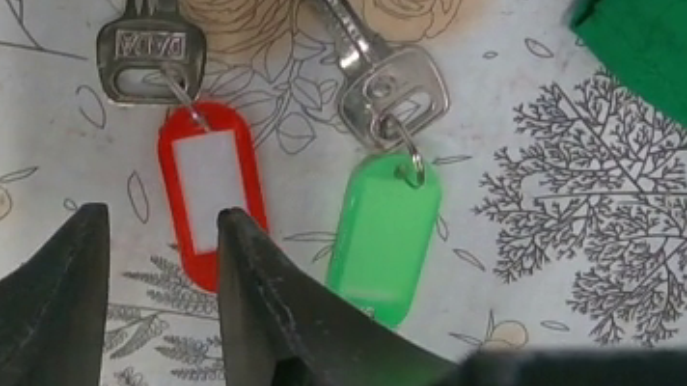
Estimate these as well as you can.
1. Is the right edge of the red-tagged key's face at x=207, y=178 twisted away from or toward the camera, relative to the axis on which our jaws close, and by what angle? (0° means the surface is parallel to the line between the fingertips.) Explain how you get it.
Normal (right, down, forward): [0.23, 0.33, -0.92]
Line between the fingertips: [0.98, -0.01, 0.22]
Result: away by 1 degree
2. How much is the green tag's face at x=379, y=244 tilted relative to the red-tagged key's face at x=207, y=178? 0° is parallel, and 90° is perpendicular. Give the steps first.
Normal (right, down, forward): [0.15, 0.37, -0.92]
Other normal: [0.23, 0.33, -0.92]
Result: 5 degrees
